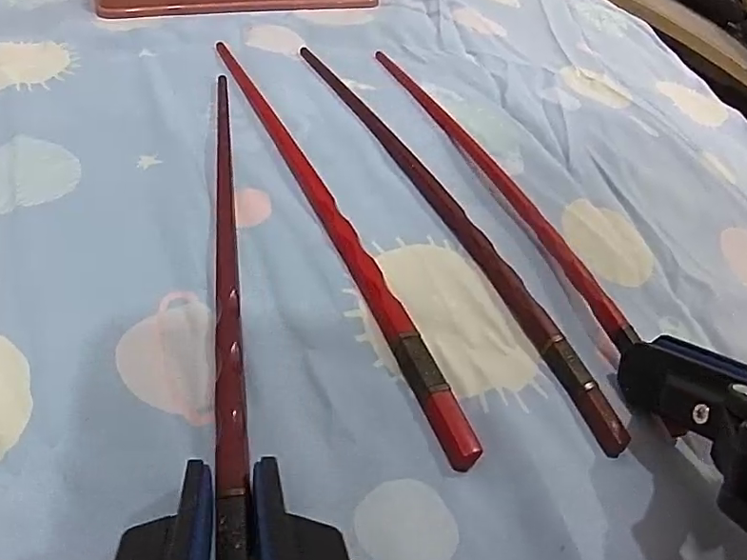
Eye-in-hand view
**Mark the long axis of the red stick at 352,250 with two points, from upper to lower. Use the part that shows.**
217,43 and 472,466

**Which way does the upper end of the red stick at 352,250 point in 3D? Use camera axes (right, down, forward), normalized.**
x=-0.42, y=-0.69, z=0.59

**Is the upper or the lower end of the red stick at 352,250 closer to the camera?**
lower

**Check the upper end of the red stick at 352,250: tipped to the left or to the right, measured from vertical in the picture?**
left

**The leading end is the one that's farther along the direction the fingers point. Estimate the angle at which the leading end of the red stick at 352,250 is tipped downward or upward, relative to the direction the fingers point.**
35° up

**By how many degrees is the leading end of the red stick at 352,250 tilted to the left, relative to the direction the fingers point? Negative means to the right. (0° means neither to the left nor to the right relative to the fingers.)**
18

